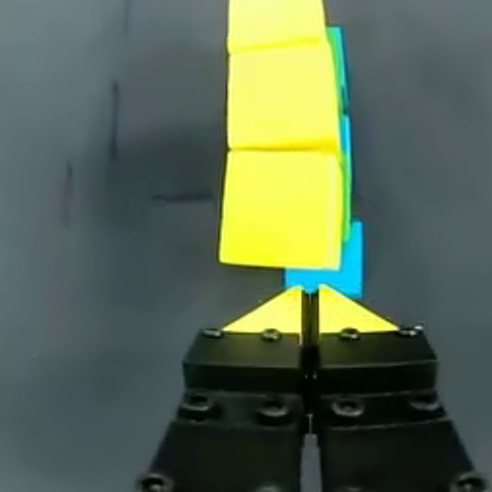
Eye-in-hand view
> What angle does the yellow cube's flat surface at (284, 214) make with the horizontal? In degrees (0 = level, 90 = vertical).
2 degrees
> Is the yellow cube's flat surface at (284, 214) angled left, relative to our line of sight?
Yep
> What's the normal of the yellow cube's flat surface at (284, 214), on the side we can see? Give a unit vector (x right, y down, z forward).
[-0.24, -0.01, -0.97]
